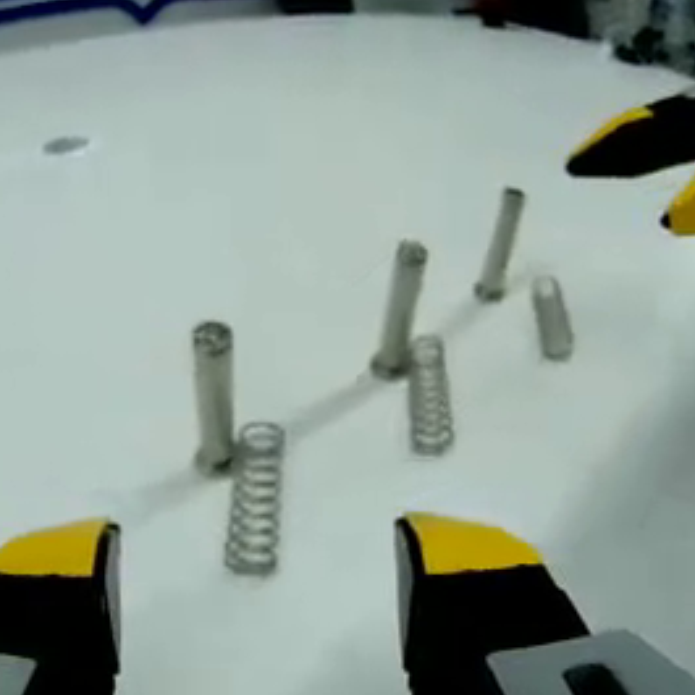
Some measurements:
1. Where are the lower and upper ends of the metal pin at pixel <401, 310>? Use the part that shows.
<387, 379> and <412, 241>
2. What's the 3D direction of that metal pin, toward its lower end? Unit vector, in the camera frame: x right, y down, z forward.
(-0.09, 0.76, 0.65)
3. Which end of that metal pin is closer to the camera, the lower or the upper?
upper
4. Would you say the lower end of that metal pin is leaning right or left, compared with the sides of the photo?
left
